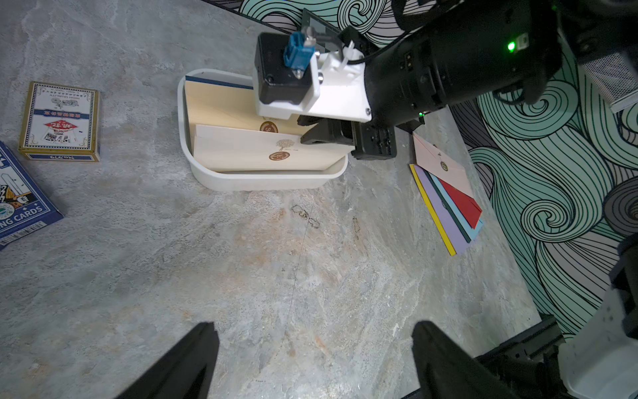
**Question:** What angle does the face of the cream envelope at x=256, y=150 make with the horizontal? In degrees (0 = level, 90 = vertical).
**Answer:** 89 deg

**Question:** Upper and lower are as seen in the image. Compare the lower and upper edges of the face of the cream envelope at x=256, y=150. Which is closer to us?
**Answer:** upper

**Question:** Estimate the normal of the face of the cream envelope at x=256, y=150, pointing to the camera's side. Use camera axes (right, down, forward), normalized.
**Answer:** [0.19, 0.92, -0.34]

